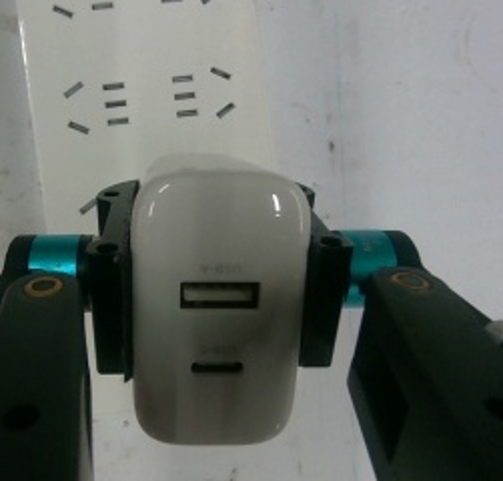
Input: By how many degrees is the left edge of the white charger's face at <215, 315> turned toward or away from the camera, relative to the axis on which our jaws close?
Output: Away by 2 degrees.
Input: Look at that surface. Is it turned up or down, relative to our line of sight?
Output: Down.
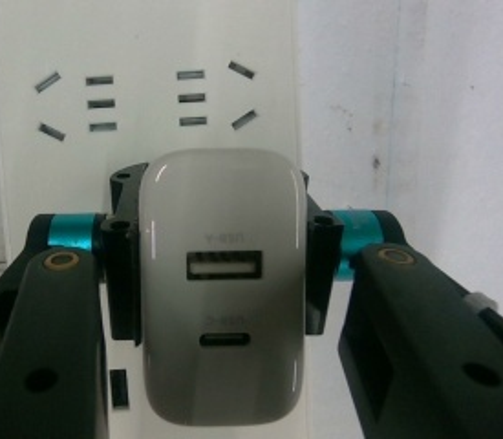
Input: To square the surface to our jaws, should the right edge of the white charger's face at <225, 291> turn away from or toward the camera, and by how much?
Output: Turn it away from the camera by 4 degrees.
